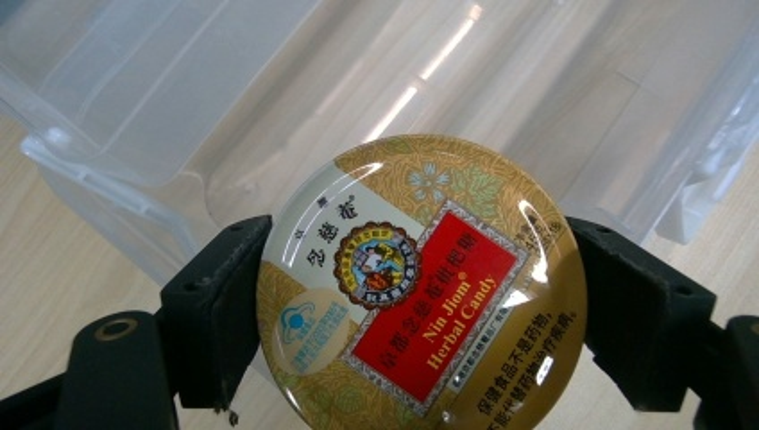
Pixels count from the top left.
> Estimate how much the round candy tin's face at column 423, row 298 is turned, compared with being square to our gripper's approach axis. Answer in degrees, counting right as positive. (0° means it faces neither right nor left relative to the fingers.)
-2
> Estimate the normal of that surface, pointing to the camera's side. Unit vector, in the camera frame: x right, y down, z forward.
(-0.03, -0.07, -1.00)
